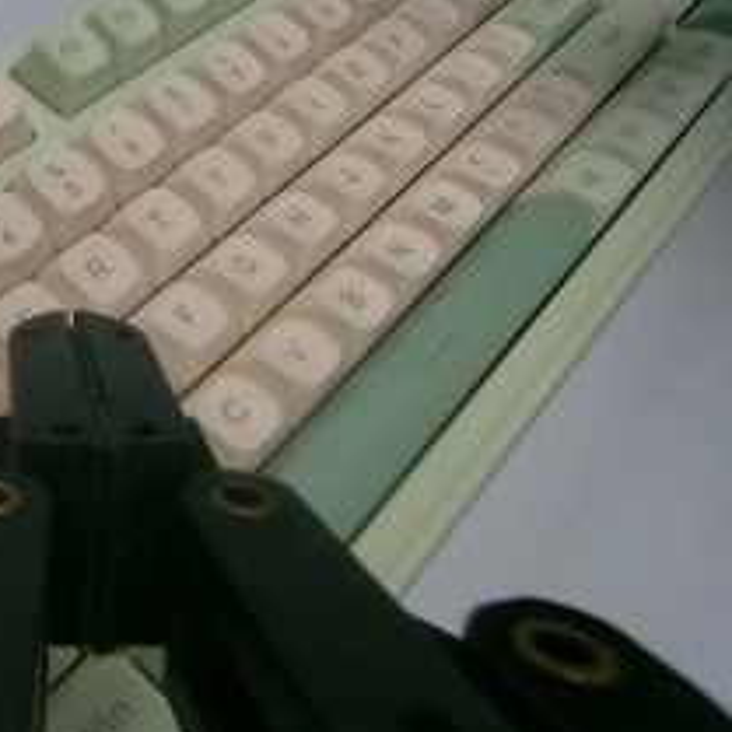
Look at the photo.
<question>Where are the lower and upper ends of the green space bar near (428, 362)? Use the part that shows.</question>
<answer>(302, 505) and (571, 198)</answer>
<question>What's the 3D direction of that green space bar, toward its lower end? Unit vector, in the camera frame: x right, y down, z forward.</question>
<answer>(-0.49, 0.58, -0.65)</answer>
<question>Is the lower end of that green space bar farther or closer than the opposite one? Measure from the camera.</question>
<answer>closer</answer>
